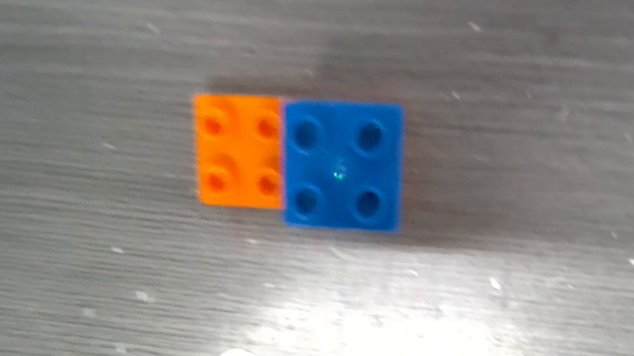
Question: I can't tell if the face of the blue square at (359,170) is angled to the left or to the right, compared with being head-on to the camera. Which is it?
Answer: Left.

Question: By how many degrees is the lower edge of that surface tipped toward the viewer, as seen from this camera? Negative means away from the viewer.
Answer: -10

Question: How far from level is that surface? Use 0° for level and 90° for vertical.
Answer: 1°.

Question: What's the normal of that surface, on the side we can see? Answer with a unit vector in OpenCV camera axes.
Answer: x=-0.25, y=0.18, z=-0.95

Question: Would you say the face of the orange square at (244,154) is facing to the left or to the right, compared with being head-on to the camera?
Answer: Left.

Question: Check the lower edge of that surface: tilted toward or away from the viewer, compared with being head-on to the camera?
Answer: Away.

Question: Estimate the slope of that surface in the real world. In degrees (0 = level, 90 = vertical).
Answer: 6°.

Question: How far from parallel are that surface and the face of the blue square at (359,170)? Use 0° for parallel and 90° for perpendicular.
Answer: 6°.

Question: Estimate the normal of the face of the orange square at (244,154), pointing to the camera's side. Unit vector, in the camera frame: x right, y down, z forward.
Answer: x=-0.14, y=0.19, z=-0.97

